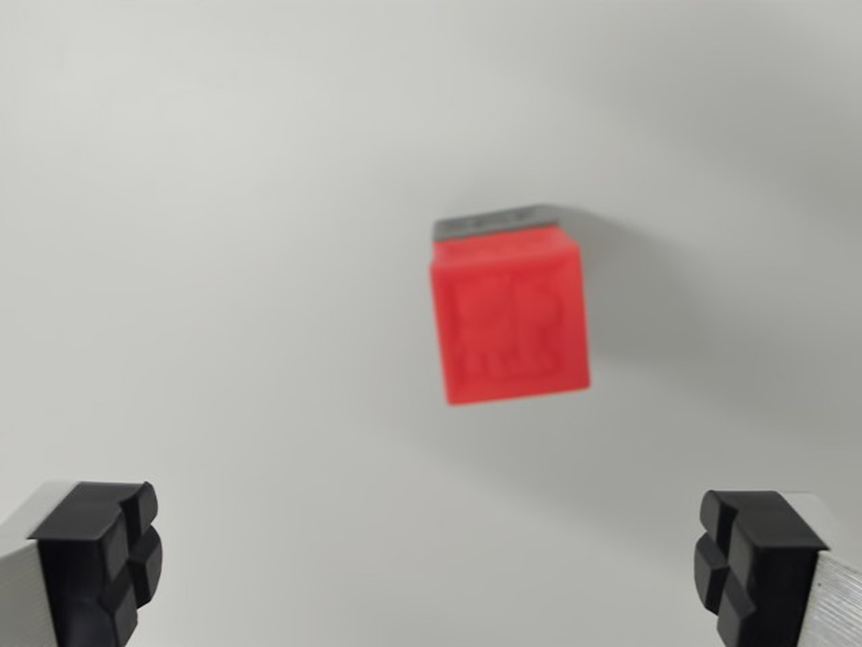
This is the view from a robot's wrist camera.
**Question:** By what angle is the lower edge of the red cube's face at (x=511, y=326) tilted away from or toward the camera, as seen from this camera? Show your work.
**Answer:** Normal (right, down, forward): [-0.04, 0.25, -0.97]
Result: Away by 15 degrees

